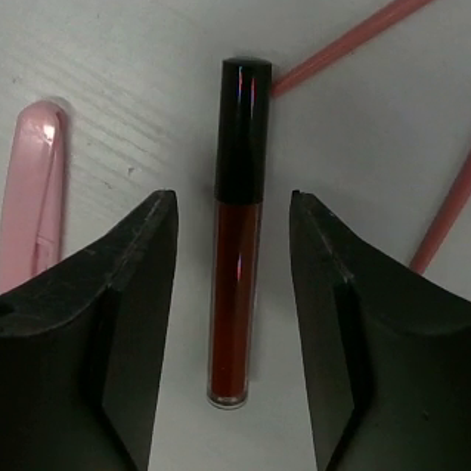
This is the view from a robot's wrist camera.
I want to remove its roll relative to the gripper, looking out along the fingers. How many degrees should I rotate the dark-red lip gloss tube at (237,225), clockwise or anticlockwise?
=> turn it anticlockwise by 5°
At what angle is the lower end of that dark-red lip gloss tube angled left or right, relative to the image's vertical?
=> left by 4°
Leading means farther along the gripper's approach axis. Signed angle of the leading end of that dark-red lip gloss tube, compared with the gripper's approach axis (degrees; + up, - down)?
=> 56
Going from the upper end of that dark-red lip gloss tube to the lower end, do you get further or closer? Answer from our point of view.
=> further
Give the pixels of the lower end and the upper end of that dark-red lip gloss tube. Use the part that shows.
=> (225,407) and (247,59)
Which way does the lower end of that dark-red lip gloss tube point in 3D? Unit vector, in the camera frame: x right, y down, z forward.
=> [-0.06, 0.90, 0.44]
